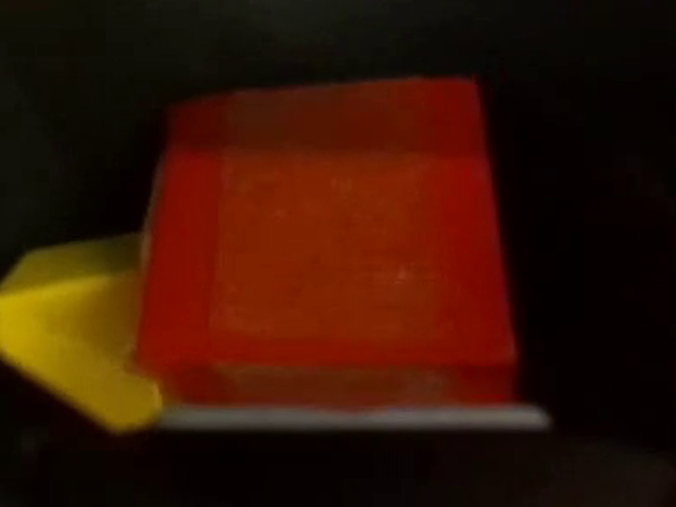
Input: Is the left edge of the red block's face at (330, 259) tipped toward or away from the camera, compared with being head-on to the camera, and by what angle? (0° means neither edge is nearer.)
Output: 6 deg away
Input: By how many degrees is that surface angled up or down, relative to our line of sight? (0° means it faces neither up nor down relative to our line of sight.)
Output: 44 deg up
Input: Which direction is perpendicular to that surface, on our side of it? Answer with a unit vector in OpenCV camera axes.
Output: x=-0.07, y=-0.69, z=-0.72
